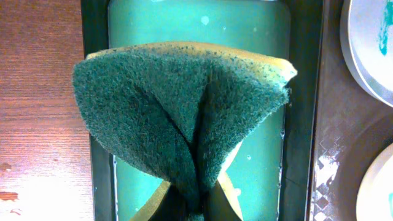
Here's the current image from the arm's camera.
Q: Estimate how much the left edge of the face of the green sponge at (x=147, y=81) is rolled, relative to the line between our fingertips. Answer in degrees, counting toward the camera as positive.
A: -2
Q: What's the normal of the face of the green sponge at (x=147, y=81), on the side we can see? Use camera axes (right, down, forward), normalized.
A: [-0.04, 0.26, -0.96]
